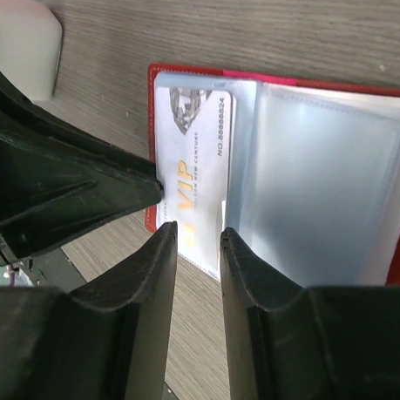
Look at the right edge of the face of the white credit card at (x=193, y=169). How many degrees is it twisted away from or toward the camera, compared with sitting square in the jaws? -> 43 degrees toward the camera
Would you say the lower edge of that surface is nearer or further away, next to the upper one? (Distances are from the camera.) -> Further away
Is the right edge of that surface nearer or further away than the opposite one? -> Nearer
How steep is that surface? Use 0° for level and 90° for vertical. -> 3 degrees
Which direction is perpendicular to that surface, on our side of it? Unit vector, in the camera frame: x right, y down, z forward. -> x=-0.69, y=0.22, z=-0.69
